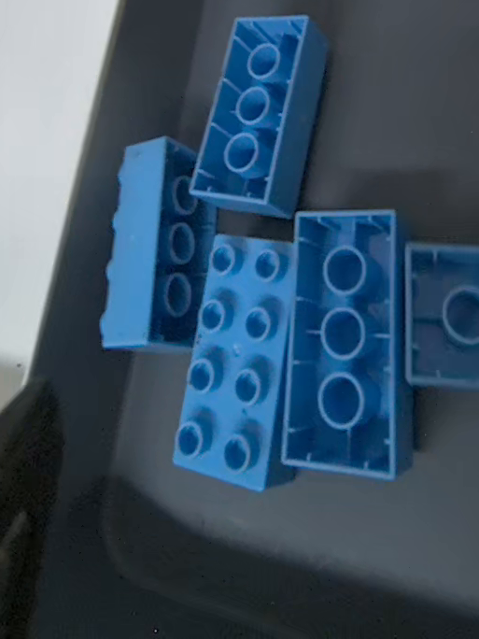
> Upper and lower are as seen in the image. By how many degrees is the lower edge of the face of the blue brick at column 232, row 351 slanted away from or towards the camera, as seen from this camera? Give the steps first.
Normal (right, down, forward): [-0.54, -0.09, -0.84]
Result: 4° towards the camera
